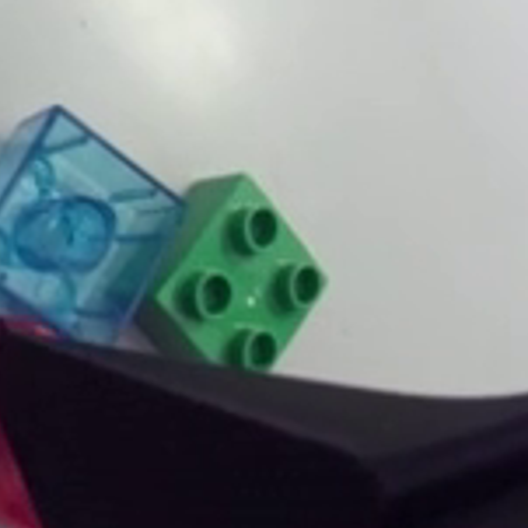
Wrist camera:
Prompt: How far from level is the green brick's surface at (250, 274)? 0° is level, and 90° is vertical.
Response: 1 degree.

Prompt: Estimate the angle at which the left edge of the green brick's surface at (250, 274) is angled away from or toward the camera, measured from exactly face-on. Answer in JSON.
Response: {"direction": "toward", "degrees": 36}

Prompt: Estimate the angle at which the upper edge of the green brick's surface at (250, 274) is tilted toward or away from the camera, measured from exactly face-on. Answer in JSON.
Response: {"direction": "toward", "degrees": 3}

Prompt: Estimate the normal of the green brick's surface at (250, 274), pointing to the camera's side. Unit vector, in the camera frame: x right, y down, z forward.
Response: x=0.60, y=0.02, z=-0.80

